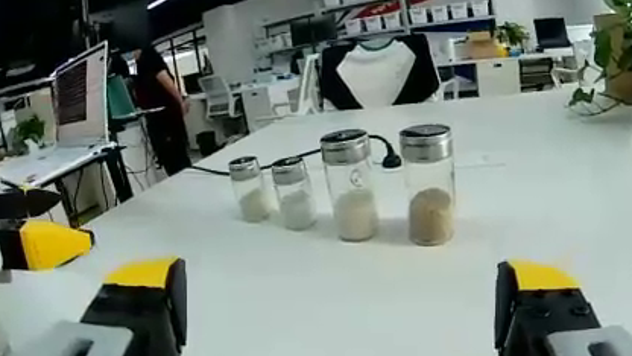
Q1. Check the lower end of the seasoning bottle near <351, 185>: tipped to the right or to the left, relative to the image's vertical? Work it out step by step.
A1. Ends: lower <360, 240>; upper <342, 130>
Result: Right.

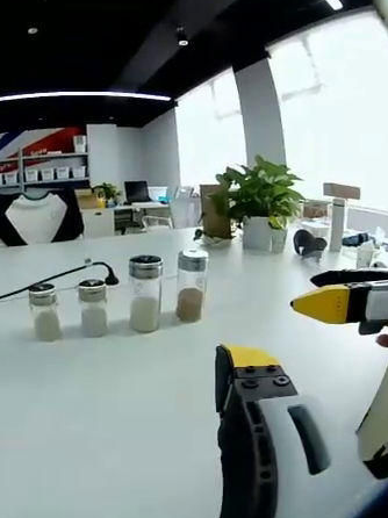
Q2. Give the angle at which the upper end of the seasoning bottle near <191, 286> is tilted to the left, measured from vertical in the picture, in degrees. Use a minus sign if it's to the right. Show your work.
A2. Ends: upper <194, 250>; lower <187, 322>
Result: -5

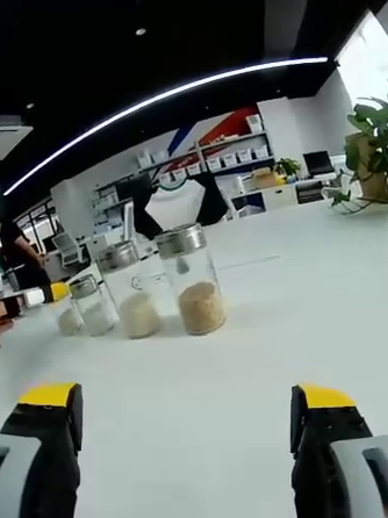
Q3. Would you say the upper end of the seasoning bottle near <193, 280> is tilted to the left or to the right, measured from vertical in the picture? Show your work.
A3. Ends: upper <178, 227>; lower <208, 333>
Result: Left.

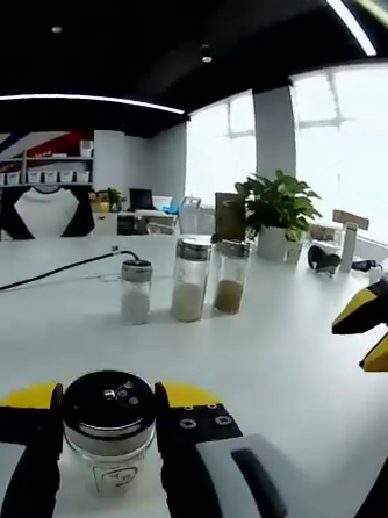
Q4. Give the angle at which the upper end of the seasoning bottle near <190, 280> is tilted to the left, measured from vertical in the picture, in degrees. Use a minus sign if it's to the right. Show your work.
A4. Ends: upper <193, 239>; lower <186, 321>
Result: -5

